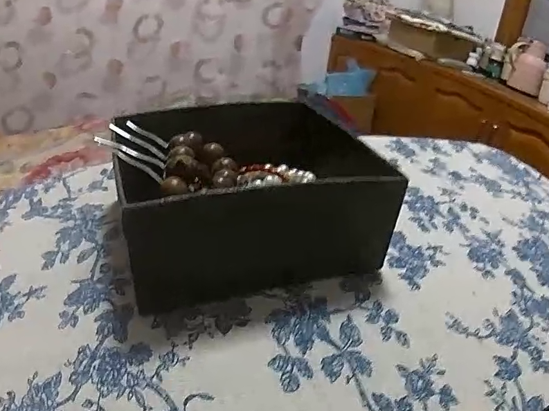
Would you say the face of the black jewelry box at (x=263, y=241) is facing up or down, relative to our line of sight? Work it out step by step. Normal (right, down, forward): (0.35, 0.50, -0.79)
Result: Down
